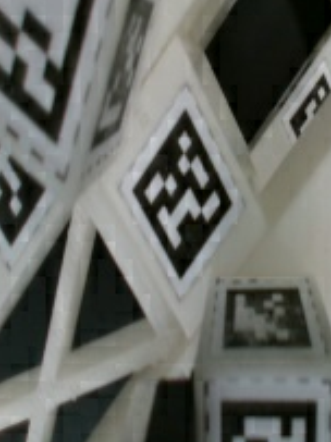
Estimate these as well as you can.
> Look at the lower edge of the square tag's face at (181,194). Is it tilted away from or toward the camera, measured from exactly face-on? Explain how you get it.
Normal (right, down, forward): (-0.15, 0.26, -0.95)
Result: away
